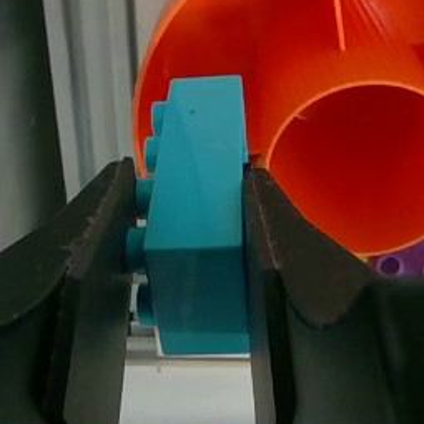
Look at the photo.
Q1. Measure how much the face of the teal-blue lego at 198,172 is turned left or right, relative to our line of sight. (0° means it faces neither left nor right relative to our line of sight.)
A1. left by 6 deg

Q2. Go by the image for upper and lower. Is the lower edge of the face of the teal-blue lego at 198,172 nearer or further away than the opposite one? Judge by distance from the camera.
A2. nearer

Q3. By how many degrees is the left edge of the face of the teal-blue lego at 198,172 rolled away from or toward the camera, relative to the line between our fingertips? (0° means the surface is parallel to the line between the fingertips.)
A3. away from the camera by 3 deg

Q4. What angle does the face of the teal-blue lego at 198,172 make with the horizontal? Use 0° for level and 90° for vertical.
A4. 83 deg

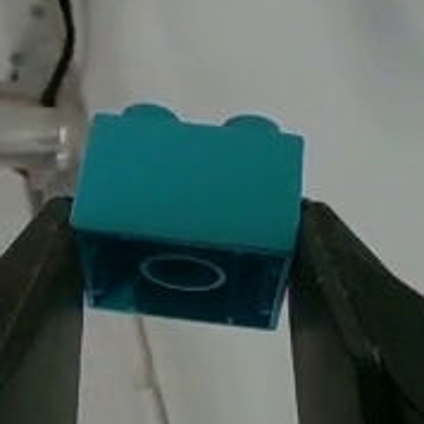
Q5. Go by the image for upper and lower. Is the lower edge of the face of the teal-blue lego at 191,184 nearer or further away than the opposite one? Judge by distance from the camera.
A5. nearer

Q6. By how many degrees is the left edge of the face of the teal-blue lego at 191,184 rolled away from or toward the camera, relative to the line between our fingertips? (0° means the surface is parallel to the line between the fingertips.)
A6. toward the camera by 2 deg

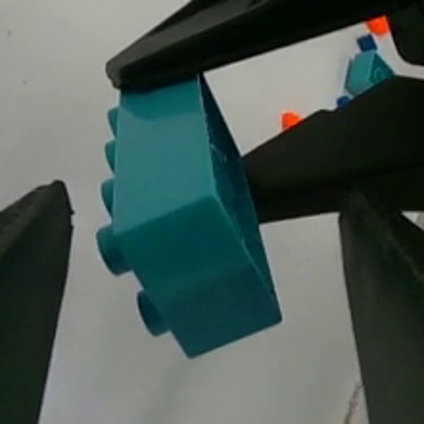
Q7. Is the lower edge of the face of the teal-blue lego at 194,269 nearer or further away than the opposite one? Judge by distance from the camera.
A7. further away

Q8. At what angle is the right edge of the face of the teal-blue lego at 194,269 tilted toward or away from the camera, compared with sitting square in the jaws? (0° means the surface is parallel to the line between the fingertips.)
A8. away from the camera by 6 deg

